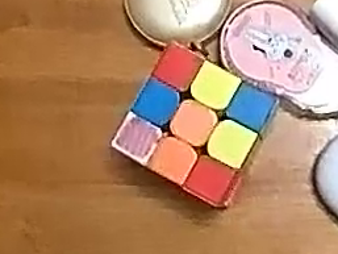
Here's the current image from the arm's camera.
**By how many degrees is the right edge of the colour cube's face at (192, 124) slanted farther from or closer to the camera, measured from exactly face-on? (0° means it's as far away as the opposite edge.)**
Closer to the camera by 5°.

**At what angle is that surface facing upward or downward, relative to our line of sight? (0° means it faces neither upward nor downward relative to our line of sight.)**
Upward by 4°.

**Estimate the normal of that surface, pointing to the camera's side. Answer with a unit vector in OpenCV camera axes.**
[-0.11, -0.07, -0.99]

